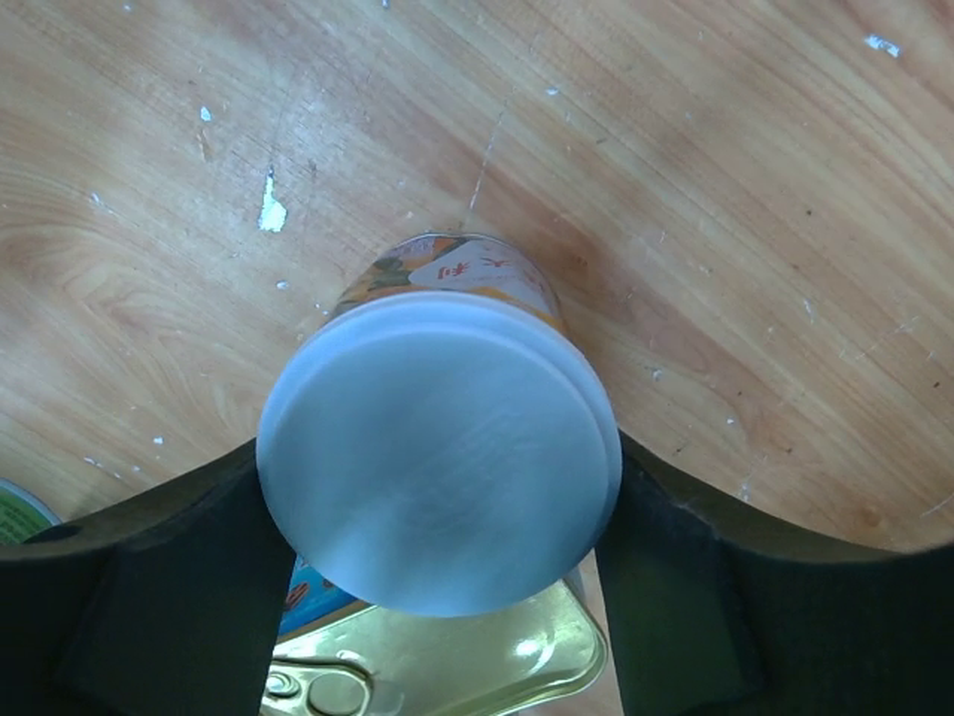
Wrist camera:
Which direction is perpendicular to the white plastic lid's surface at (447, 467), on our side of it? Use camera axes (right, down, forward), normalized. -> [-0.02, 0.35, -0.94]
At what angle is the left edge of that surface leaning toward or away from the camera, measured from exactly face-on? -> 4° away from the camera
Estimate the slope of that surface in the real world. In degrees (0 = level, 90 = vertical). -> 2°
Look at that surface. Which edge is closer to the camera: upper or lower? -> the upper edge
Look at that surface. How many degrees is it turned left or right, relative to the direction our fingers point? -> 2° left
